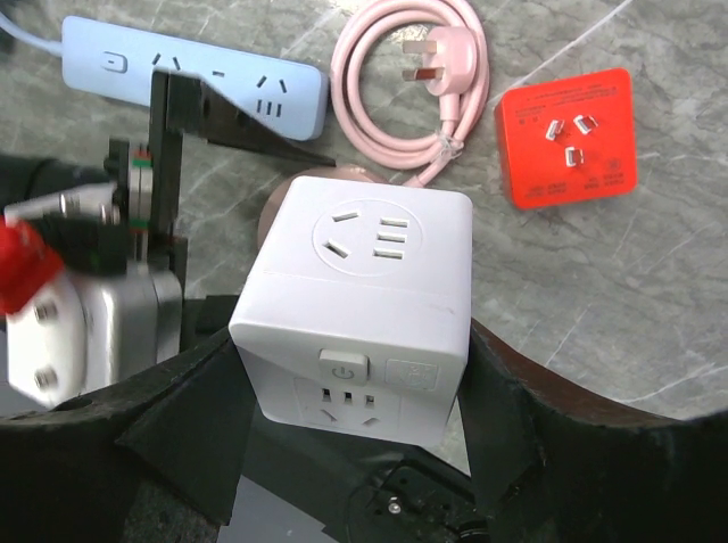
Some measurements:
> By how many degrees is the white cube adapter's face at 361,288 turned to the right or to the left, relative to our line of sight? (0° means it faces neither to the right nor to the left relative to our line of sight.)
Left by 2 degrees
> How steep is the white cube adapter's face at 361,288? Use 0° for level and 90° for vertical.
57 degrees
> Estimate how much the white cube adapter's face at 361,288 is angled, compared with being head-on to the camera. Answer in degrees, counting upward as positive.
38
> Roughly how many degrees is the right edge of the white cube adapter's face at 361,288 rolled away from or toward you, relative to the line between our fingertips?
0 degrees
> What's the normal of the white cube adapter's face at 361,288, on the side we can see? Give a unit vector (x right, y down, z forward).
(-0.02, -0.64, -0.77)
